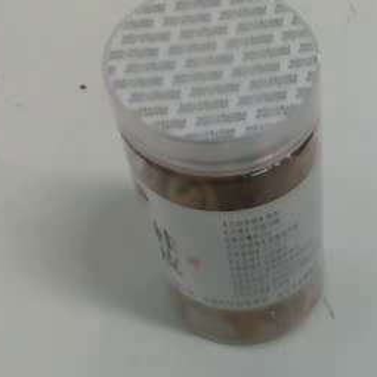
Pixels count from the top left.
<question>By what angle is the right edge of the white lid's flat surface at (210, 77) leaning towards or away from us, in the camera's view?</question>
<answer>7° towards us</answer>
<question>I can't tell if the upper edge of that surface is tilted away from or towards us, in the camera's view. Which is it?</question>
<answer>Away from us</answer>
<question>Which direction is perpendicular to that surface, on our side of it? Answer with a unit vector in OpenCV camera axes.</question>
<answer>x=-0.12, y=-0.60, z=-0.79</answer>
